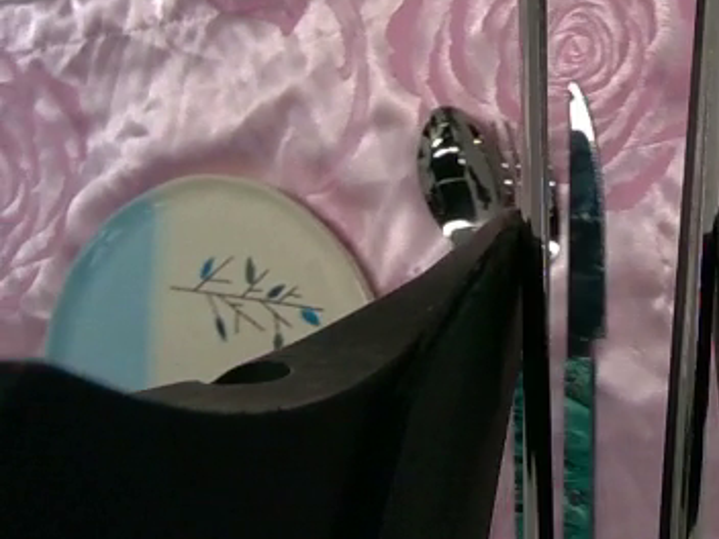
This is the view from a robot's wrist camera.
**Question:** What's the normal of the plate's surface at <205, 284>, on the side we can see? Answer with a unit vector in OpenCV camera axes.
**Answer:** x=-0.59, y=0.07, z=-0.81

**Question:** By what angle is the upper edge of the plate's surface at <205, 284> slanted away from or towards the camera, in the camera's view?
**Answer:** towards by 6 deg

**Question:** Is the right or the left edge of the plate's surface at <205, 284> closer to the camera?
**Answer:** right

